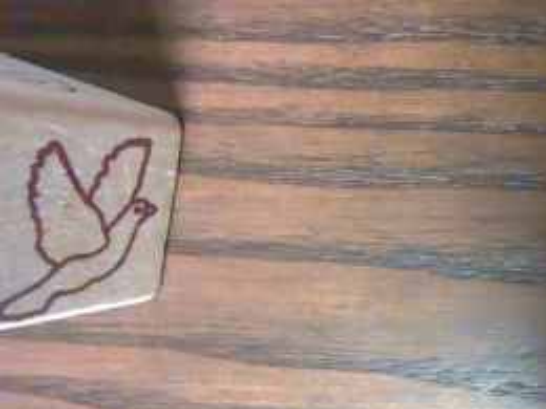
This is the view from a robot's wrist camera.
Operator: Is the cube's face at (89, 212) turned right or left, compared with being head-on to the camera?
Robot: right
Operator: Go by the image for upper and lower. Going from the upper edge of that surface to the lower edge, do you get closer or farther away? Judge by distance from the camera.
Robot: farther away
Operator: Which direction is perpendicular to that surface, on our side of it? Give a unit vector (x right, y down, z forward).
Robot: (0.82, 0.27, -0.50)
